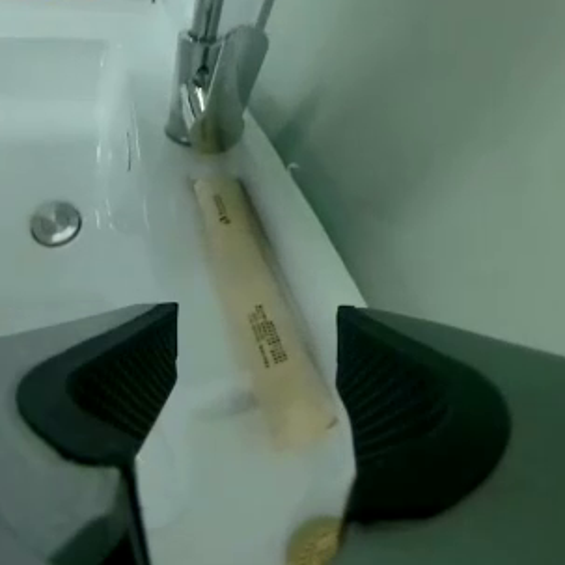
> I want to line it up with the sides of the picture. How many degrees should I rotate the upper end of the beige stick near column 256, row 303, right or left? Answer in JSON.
{"turn": "right", "degrees": 20}
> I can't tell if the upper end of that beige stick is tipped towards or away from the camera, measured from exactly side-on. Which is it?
Away.
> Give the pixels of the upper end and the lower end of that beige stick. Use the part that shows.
column 213, row 174 and column 310, row 444
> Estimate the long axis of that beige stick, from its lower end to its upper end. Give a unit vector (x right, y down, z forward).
x=-0.36, y=-0.92, z=0.16
